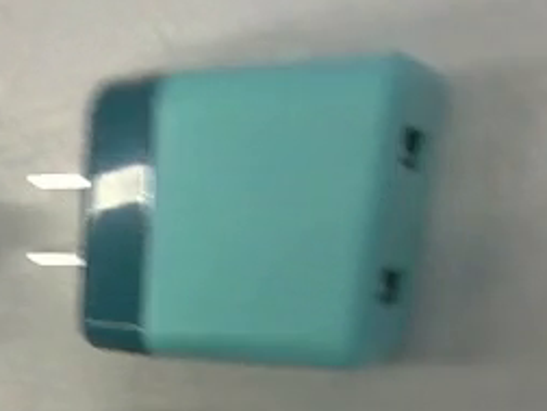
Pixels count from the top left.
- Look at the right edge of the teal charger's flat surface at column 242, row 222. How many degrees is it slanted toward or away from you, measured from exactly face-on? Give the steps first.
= Normal (right, down, forward): [-0.31, -0.05, -0.95]
Result: 20 deg toward me
